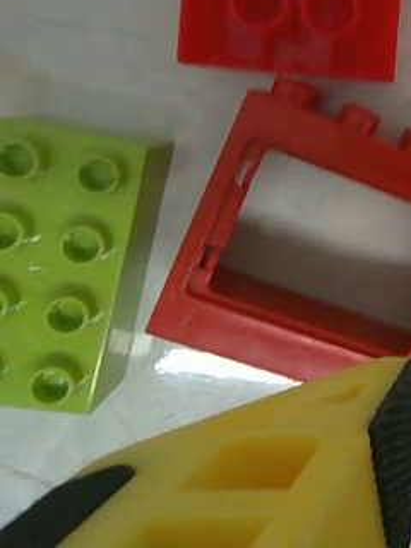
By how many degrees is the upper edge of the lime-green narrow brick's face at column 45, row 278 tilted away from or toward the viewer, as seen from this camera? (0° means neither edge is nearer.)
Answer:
toward the viewer by 13 degrees
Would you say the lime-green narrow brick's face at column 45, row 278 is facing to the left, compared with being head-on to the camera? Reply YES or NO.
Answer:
YES
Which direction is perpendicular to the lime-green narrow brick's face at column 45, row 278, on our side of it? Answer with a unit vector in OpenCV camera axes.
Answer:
(-0.21, 0.22, -0.95)
